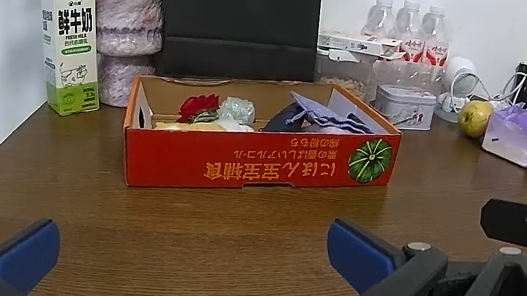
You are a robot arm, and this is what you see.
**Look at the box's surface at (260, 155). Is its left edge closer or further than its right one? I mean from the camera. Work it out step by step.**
Normal (right, down, forward): (0.21, 0.44, -0.87)
Result: closer

